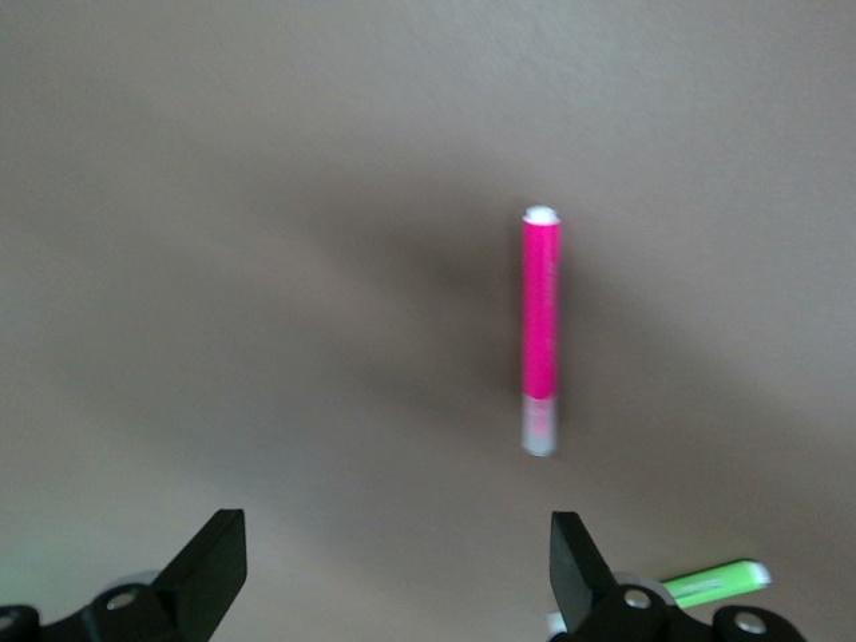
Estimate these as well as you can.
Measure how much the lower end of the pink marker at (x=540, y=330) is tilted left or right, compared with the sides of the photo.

0°

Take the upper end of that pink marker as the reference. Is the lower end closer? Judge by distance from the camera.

no

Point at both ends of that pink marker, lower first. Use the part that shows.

(x=539, y=455) and (x=541, y=206)

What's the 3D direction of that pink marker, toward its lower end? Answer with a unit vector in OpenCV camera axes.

x=0.08, y=0.92, z=0.39

